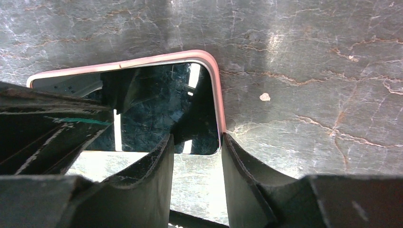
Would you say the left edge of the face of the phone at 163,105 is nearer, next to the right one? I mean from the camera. no
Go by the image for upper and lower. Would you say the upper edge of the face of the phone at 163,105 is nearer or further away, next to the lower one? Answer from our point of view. nearer
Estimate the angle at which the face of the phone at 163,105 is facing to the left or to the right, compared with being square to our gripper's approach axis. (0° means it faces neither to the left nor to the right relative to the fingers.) left by 15°
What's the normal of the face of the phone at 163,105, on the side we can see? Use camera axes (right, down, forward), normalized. [-0.23, 0.40, -0.89]
